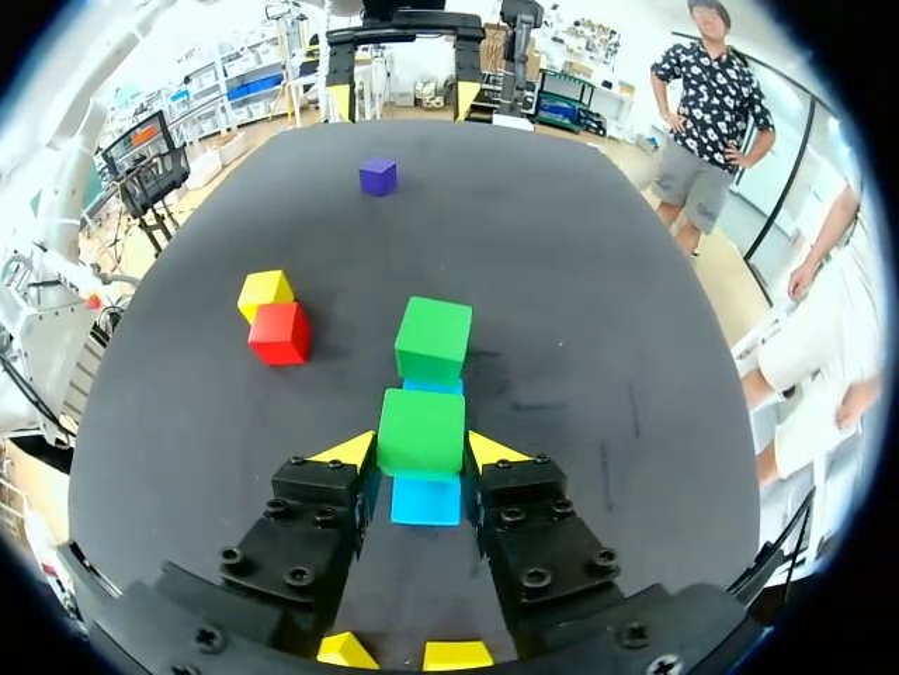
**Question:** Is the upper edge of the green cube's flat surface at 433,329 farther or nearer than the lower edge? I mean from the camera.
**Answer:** farther

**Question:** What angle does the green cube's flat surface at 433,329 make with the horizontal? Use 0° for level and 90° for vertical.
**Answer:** 1 degree

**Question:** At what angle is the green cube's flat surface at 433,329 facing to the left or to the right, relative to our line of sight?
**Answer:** 2 degrees to the right

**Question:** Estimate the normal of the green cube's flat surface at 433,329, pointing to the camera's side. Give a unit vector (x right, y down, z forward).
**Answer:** (0.08, -0.51, -0.85)

